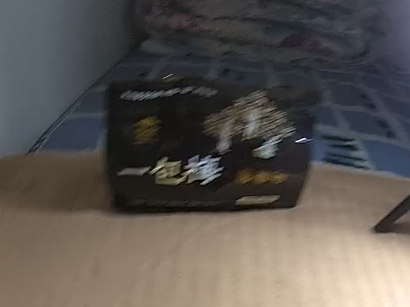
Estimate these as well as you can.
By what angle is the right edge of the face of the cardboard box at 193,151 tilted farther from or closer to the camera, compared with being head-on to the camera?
farther by 3°

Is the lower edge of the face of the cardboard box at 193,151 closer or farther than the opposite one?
farther

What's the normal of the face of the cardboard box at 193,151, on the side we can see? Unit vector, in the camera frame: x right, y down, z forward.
x=0.08, y=0.26, z=-0.96

